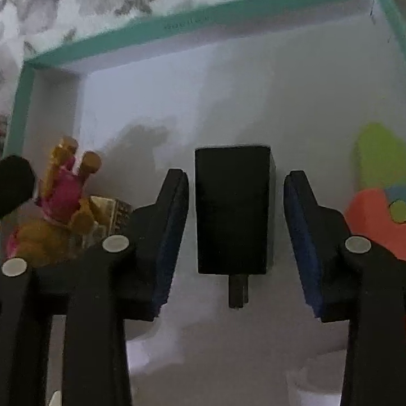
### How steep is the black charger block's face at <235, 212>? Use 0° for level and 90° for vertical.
13°

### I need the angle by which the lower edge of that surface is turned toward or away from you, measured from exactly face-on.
2° away

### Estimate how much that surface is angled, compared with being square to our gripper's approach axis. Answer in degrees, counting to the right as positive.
-3

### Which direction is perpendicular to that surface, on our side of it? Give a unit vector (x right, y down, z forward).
x=-0.12, y=0.00, z=-0.99

